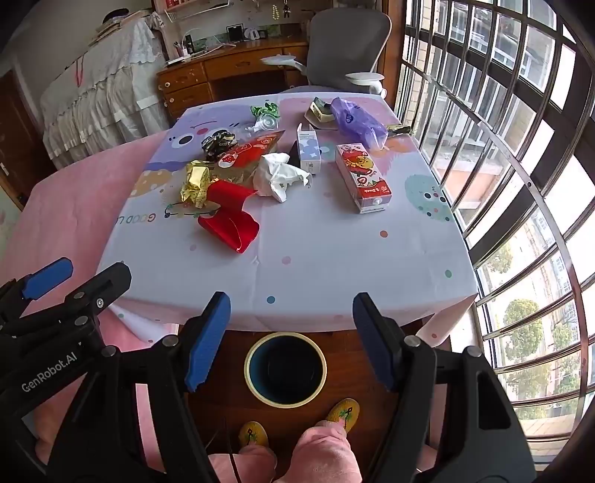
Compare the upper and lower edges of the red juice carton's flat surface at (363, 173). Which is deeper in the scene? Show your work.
Normal (right, down, forward): x=-0.06, y=-0.52, z=-0.86
Result: the upper edge
